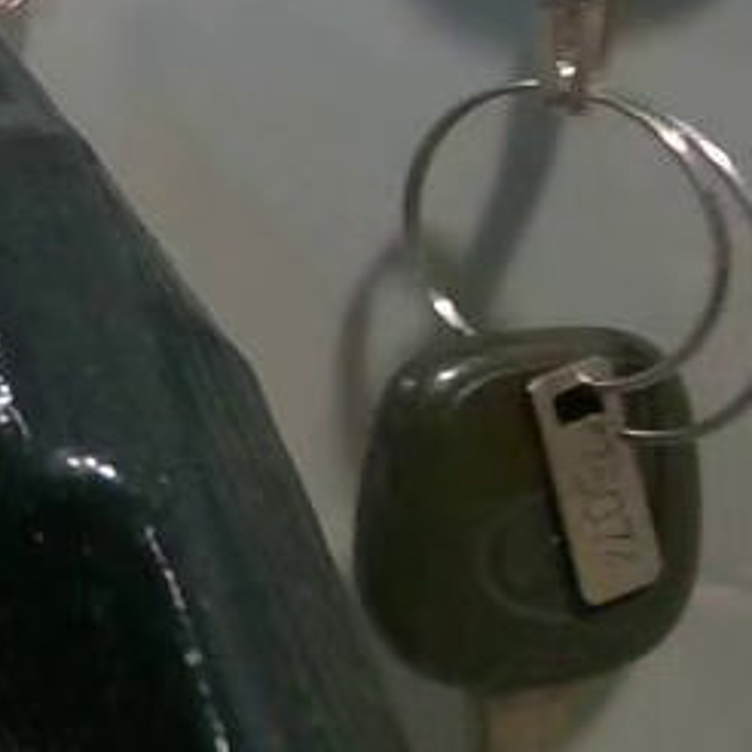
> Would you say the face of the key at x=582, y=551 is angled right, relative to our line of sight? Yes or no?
yes
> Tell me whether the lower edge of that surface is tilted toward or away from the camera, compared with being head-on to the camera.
away
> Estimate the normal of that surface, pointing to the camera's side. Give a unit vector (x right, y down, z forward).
x=0.11, y=0.44, z=-0.89
